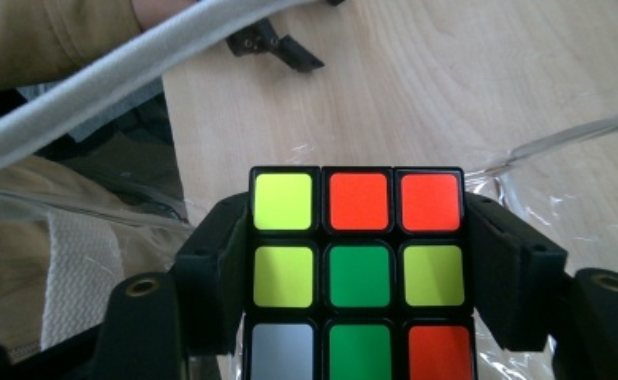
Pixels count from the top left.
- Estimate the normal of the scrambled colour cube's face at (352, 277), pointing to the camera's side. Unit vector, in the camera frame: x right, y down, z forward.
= x=-0.03, y=-0.21, z=-0.98
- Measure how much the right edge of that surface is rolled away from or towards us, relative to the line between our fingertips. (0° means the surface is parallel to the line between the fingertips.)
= 0°
